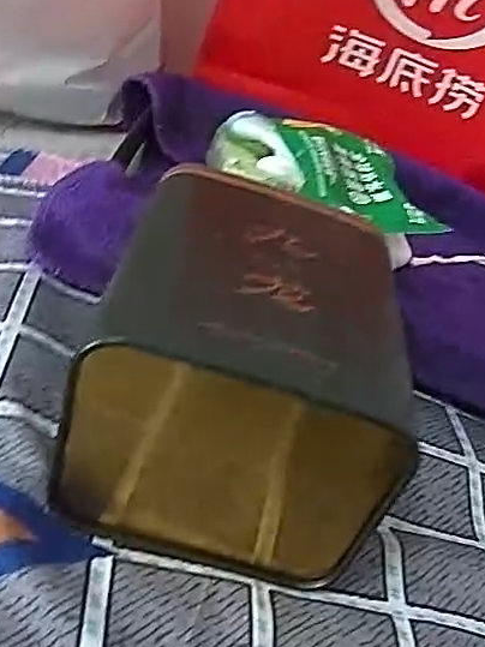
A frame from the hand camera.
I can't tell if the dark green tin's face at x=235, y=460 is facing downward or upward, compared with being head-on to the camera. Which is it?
downward
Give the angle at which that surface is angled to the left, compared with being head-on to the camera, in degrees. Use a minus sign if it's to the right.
7
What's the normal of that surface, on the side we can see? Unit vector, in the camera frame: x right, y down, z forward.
x=-0.09, y=0.52, z=-0.85
